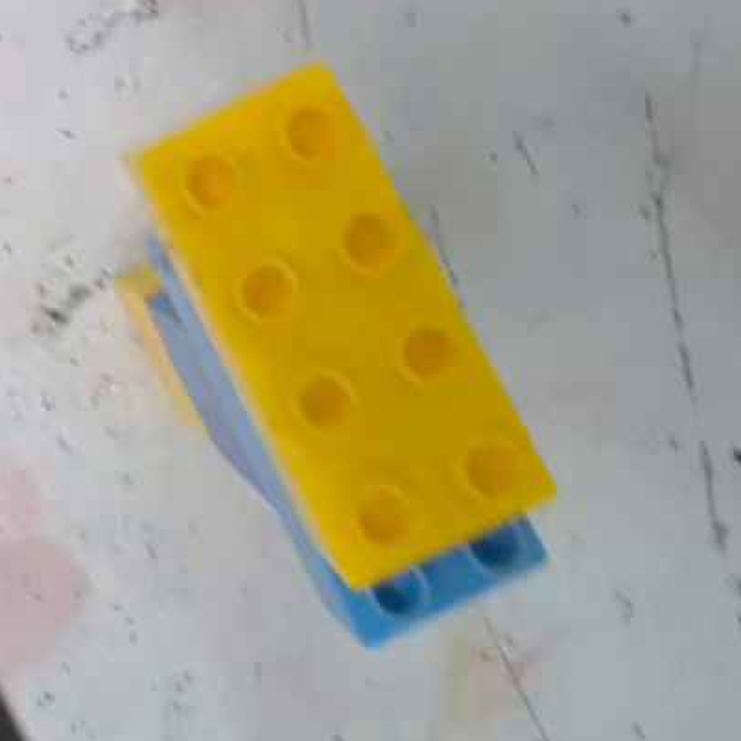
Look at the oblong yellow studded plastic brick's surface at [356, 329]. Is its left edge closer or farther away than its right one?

Closer

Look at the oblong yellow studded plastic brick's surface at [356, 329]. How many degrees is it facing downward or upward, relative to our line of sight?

7 degrees down

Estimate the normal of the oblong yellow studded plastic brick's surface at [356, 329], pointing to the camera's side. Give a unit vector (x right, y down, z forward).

[0.27, 0.15, -0.95]

